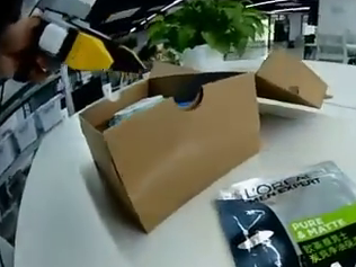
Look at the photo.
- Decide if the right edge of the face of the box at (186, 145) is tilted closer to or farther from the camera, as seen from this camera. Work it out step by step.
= Normal (right, down, forward): (0.48, 0.15, -0.87)
Result: farther
